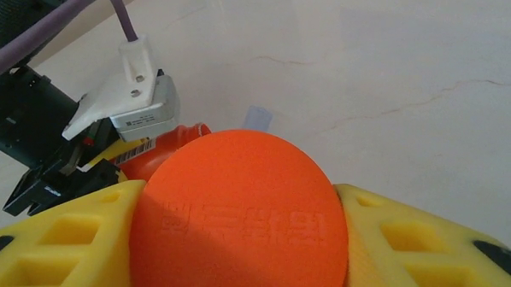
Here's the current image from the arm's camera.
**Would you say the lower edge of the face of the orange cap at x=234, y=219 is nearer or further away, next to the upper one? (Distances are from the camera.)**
Nearer.

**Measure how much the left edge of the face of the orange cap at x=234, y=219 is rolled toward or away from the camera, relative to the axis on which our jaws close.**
Away by 1°.

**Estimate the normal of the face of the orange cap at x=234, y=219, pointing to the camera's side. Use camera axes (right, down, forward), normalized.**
(0.04, -0.36, -0.93)

